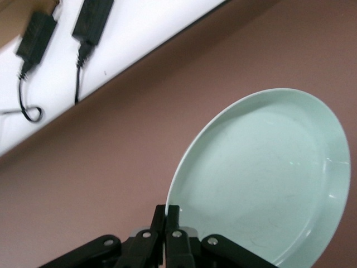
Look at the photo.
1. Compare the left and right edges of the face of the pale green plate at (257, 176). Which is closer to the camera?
The left edge
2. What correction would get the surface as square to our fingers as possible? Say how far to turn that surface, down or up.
Turn it 5 deg up
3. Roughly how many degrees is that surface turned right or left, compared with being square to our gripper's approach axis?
15 deg right
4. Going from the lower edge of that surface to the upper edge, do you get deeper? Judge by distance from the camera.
No
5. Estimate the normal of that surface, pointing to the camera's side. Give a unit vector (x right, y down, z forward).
x=0.25, y=0.16, z=-0.96
